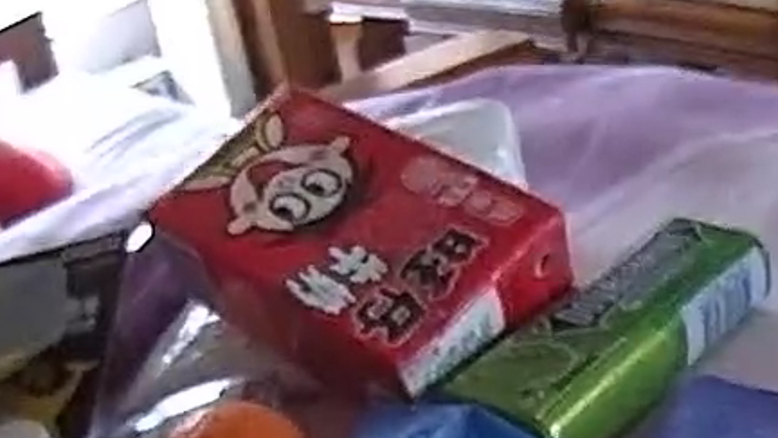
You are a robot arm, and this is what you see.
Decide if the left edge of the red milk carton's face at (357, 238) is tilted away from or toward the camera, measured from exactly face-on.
away from the camera
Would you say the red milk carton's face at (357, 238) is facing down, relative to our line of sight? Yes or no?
no
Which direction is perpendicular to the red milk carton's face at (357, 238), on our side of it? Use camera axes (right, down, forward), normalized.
[-0.18, -0.69, -0.70]
